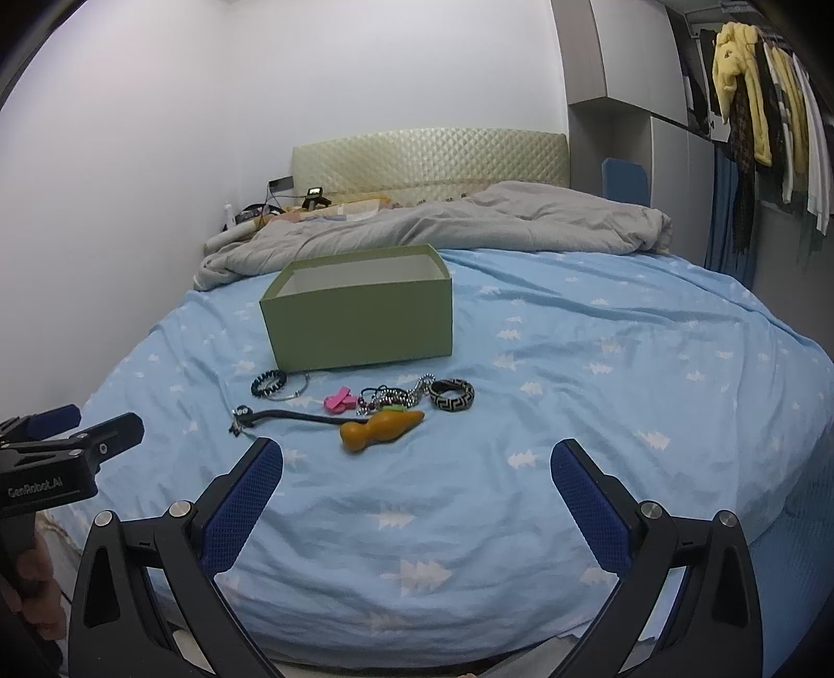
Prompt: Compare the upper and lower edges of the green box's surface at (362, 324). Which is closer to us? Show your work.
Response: Normal (right, down, forward): (0.10, 0.47, -0.88)
Result: upper

